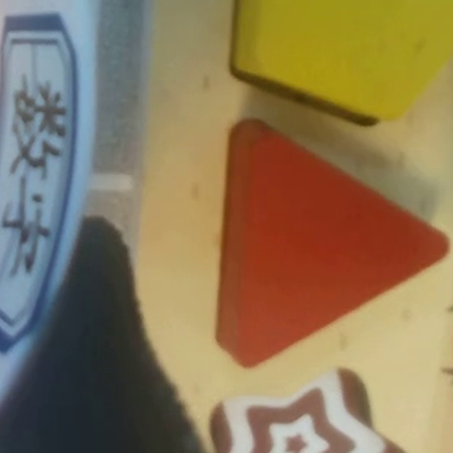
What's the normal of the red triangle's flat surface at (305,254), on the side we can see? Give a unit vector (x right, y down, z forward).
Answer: (0.31, 0.20, -0.93)
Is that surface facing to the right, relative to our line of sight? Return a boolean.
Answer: true
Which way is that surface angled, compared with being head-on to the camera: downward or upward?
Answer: down
